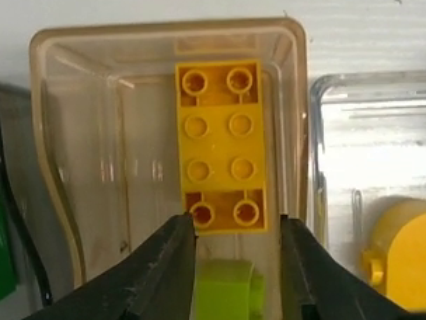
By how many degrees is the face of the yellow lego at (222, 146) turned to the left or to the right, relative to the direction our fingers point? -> 6 degrees left
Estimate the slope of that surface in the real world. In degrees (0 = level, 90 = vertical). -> 6 degrees
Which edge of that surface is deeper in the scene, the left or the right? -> left
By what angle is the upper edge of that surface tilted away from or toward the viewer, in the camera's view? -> 5 degrees toward
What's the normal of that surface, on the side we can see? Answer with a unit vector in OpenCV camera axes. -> x=-0.16, y=0.11, z=-0.98
